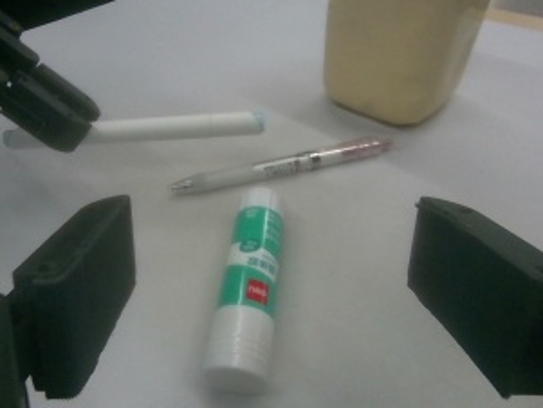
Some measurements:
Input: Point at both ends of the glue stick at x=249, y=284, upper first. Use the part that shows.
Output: x=266, y=188 and x=230, y=391
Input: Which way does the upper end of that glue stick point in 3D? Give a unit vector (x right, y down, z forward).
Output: [0.12, -0.72, 0.69]
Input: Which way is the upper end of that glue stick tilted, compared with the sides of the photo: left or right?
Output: Right
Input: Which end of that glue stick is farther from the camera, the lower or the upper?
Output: The upper end
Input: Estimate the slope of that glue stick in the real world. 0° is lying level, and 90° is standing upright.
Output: 0 degrees
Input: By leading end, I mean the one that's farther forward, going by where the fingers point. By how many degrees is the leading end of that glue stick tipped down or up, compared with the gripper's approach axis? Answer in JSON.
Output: {"direction": "up", "degrees": 28}
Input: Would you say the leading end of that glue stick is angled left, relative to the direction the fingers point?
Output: No
